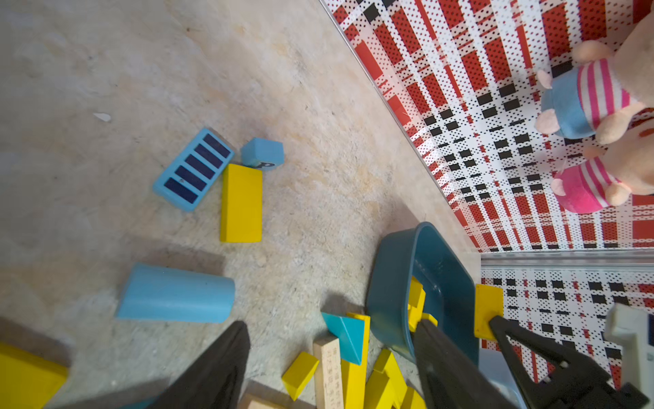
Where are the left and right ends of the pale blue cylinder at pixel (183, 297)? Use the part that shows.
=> (122, 292) and (233, 301)
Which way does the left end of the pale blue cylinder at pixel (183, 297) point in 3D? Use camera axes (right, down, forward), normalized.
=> (-0.72, -0.31, -0.62)
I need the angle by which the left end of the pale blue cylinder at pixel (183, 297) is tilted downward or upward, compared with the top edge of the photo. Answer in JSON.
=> {"direction": "up", "degrees": 4}
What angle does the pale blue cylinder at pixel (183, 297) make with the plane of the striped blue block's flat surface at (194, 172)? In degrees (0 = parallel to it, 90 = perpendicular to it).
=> 0°.
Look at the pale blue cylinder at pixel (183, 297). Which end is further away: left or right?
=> Right.
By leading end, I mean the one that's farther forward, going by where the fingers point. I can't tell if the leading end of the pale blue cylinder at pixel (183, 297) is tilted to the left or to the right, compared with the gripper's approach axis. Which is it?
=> Right.
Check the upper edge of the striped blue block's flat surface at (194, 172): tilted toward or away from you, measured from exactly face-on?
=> Away.
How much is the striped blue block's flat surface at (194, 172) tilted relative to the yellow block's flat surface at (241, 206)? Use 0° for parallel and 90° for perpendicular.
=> 1°.
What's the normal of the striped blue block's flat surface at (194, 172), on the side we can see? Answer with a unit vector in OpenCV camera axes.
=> (0.69, -0.16, -0.71)
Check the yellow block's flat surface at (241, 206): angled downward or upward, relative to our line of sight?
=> Up.
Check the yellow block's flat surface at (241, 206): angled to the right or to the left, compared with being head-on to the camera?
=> Right.
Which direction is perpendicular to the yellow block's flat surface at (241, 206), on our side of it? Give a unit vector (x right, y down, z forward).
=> (0.68, -0.16, -0.72)
